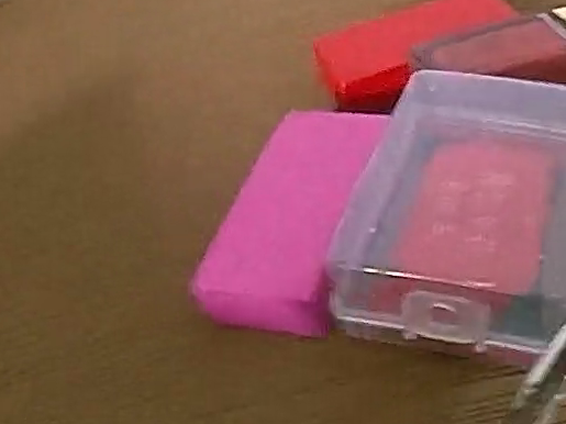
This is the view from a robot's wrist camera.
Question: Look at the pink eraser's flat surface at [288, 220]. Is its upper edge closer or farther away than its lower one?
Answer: Farther away

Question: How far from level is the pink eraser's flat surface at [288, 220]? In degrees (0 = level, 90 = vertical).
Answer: 2 deg

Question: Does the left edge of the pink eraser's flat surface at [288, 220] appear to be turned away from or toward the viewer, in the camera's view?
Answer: Away from the viewer

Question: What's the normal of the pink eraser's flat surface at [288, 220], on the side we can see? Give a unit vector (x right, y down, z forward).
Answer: x=-0.26, y=-0.65, z=-0.72

